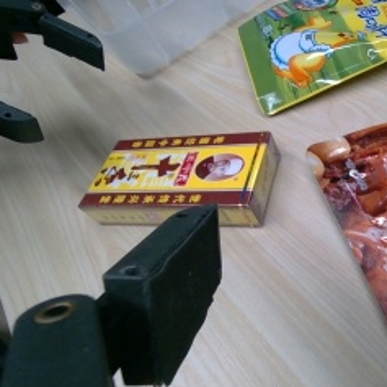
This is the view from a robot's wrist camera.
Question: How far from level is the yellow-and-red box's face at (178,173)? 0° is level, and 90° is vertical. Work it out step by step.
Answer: Normal (right, down, forward): x=-0.46, y=-0.58, z=-0.67
Up: x=-0.48, y=-0.56, z=-0.68
Result: 2 degrees.

